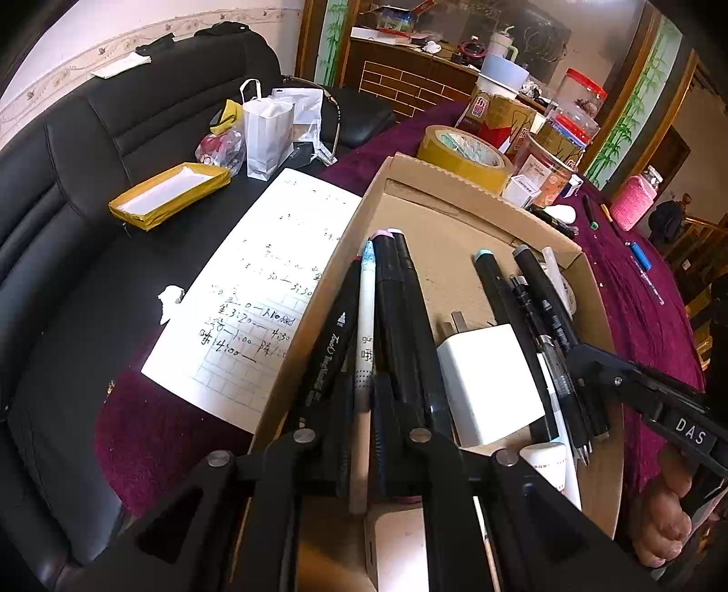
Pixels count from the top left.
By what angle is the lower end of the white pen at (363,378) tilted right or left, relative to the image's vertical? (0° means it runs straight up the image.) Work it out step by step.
Ends: lower (358,514); upper (368,240)
Result: left by 2 degrees

